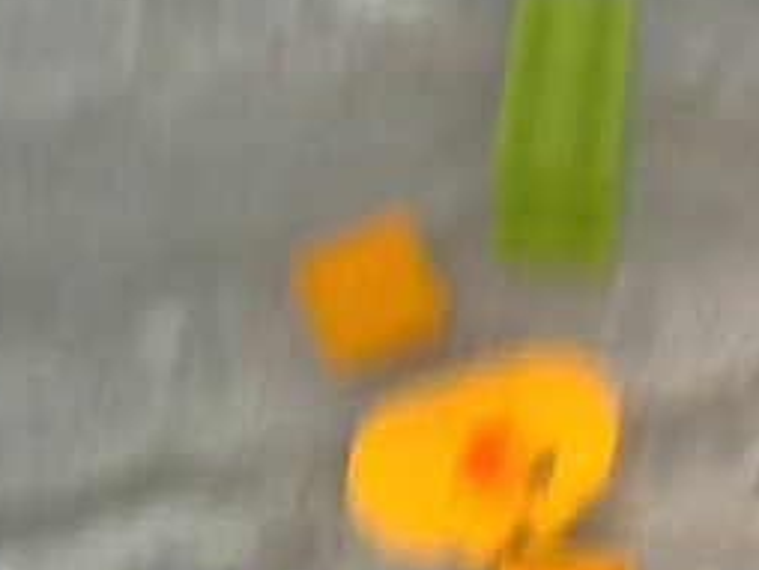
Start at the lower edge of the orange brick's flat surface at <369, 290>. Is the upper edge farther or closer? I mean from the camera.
farther
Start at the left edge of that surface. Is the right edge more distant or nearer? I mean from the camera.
nearer
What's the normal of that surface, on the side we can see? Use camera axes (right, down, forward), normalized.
x=-0.23, y=-0.25, z=-0.94
